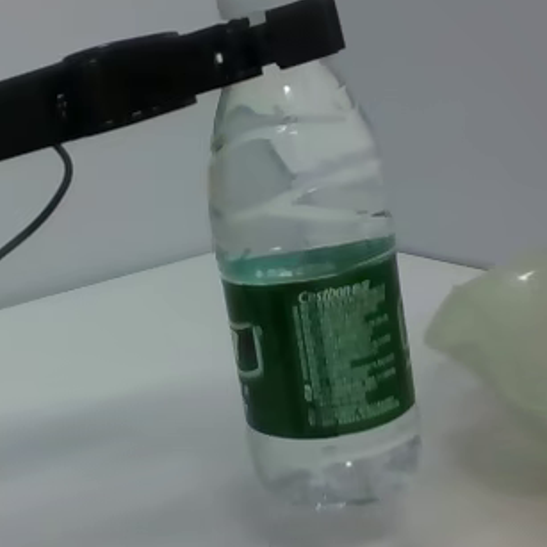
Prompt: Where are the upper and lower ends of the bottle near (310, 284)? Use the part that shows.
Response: (266, 67) and (355, 505)

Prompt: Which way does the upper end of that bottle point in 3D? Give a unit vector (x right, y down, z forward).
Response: (-0.20, -0.96, -0.20)

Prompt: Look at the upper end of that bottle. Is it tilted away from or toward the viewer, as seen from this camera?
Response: toward

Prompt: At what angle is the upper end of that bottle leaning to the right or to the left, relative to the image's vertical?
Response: 11° left

